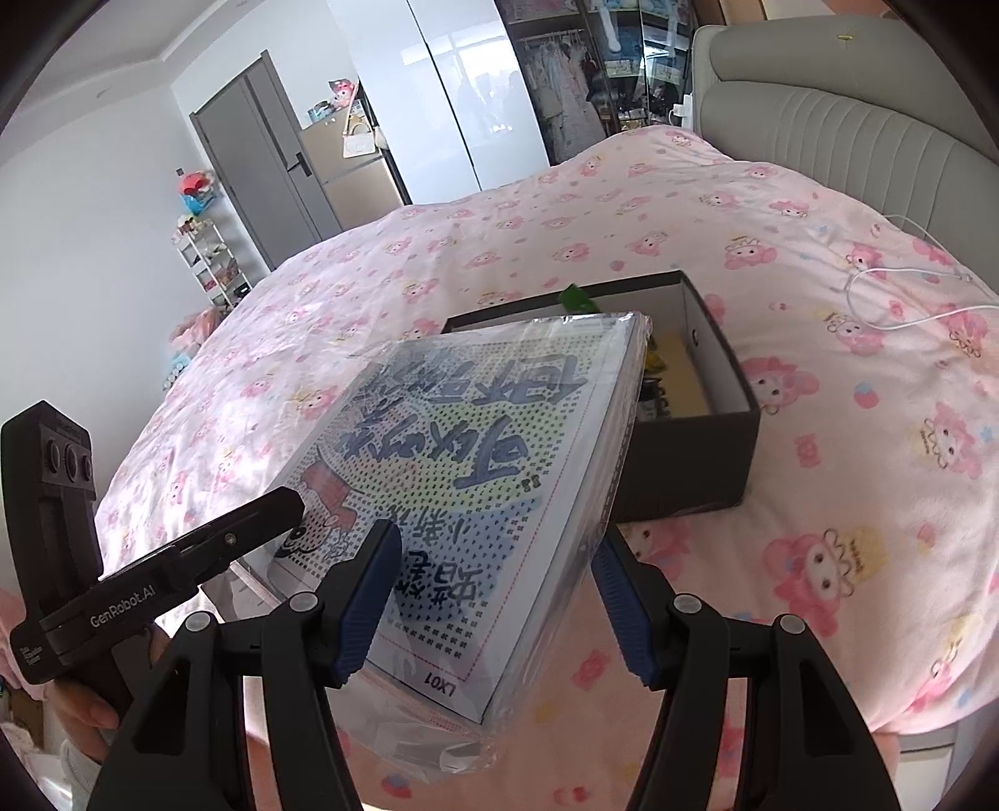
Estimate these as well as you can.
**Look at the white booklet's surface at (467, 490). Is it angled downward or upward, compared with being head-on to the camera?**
Up.

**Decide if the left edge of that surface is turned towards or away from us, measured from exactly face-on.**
Away.

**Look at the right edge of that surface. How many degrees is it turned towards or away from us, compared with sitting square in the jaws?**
22° towards.

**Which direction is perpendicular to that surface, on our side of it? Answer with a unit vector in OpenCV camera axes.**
(-0.37, -0.65, -0.66)

